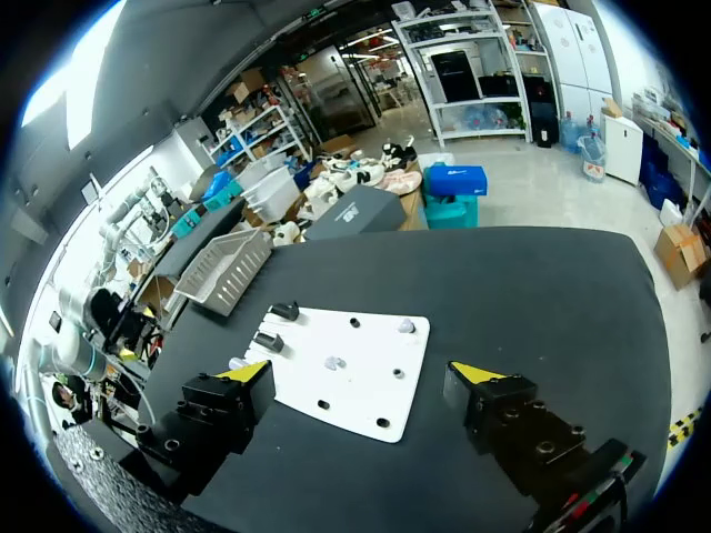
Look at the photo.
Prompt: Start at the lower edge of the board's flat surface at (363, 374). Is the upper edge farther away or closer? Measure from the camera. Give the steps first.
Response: Normal (right, down, forward): [-0.40, -0.67, -0.63]
Result: farther away

